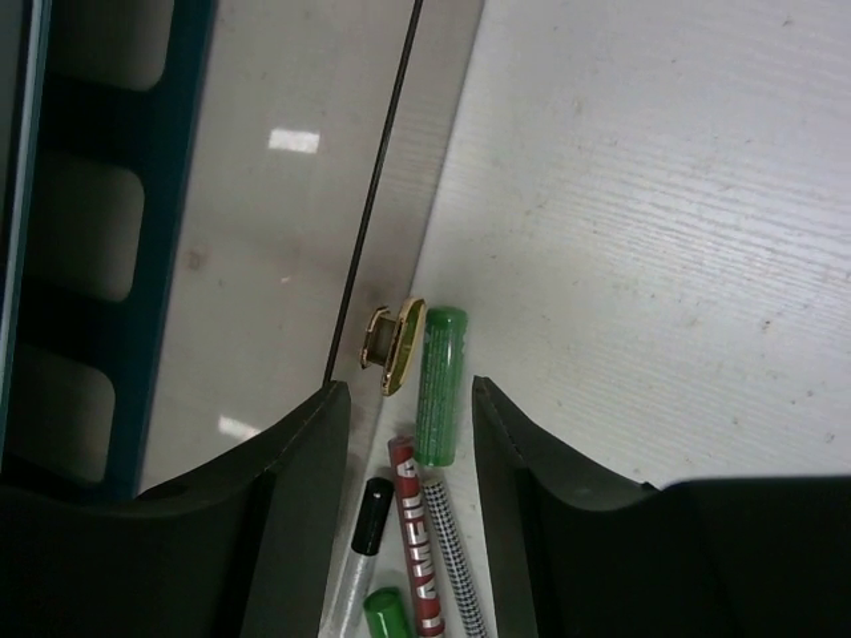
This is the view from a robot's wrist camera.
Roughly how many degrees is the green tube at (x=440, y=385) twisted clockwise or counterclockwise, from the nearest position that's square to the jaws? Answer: 8° clockwise.
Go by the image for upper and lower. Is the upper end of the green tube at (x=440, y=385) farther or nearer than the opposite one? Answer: Nearer.
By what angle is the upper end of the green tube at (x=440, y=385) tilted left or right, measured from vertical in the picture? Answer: 5° right.
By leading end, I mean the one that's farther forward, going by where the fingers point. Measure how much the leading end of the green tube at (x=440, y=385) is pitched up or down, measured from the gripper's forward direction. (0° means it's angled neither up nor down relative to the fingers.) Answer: 47° up.
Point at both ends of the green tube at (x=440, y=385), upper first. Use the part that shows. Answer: (x=447, y=307) and (x=432, y=466)
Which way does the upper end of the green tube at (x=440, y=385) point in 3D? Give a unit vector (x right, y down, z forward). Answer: [0.09, -0.99, -0.11]
